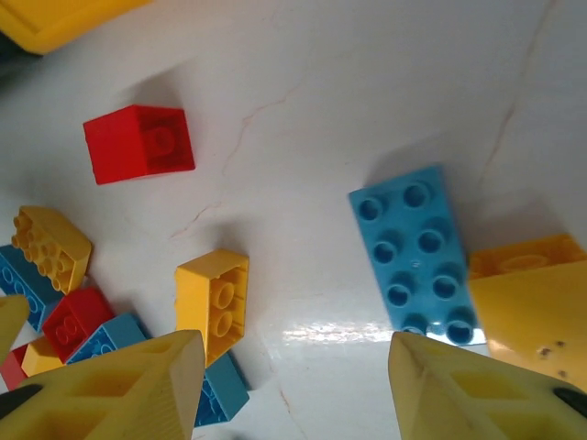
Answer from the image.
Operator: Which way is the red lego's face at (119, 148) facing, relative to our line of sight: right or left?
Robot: left
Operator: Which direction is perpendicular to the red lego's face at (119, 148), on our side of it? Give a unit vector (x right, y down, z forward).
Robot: x=-0.45, y=0.19, z=-0.87
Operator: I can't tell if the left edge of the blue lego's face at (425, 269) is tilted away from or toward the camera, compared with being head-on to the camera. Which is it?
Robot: away from the camera
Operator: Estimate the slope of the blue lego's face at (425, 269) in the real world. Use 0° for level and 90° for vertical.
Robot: 1 degree
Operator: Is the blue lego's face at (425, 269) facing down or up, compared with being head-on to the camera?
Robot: down
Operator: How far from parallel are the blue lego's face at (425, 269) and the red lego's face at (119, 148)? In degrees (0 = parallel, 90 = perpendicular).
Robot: 1 degree
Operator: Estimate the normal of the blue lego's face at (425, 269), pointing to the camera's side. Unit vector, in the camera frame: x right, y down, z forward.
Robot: x=-0.47, y=0.21, z=-0.86
